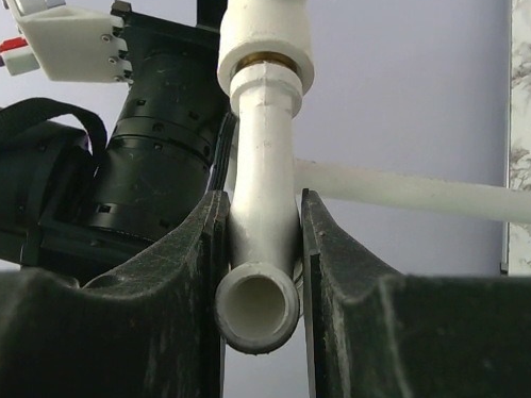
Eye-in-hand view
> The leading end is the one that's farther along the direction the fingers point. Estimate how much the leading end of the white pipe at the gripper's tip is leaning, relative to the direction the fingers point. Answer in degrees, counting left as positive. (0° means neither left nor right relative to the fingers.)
-1
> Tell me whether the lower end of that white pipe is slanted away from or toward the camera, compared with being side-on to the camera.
toward the camera
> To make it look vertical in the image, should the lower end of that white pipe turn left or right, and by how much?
turn it right by 2 degrees
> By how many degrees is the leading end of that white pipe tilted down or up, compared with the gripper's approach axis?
up by 6 degrees
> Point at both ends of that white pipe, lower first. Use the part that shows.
259,353 and 269,63
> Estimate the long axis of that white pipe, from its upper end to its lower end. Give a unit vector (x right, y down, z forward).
[-0.03, 0.89, -0.46]
